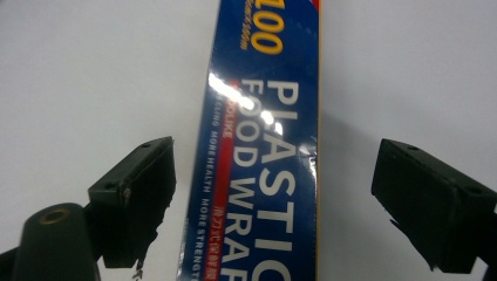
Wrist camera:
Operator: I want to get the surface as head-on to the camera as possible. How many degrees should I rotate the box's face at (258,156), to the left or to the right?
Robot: turn it 1° right
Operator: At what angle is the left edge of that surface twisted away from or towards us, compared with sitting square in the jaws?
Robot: 4° away
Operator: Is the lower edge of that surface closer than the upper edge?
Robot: yes
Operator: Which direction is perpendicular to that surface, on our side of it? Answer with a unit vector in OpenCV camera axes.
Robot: (-0.06, -0.30, -0.95)
